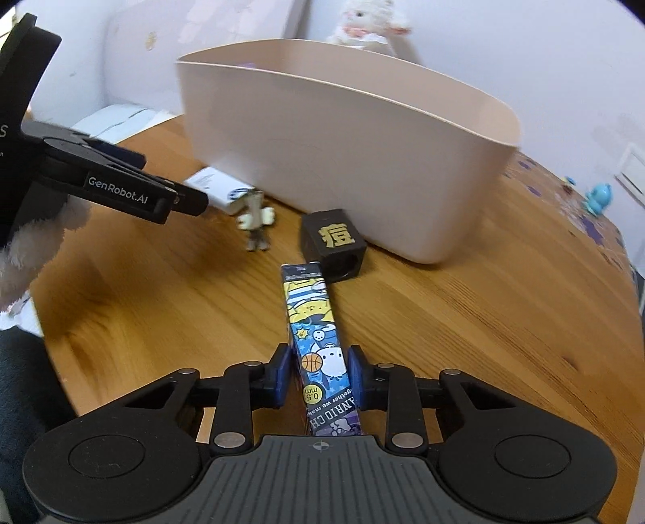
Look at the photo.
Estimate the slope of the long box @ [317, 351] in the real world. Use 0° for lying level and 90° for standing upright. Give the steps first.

Ends: upper [297, 261]; lower [338, 439]
Axis, lower to upper (right, down, forward): [-0.21, -0.75, 0.63]
Up: [0.12, -0.66, -0.74]
Result: 0°.

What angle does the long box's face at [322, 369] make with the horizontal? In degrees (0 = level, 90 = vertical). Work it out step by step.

Normal (right, down, forward): [0.02, -0.64, -0.77]
Up: [0.12, -0.66, -0.74]
Result: 6°.

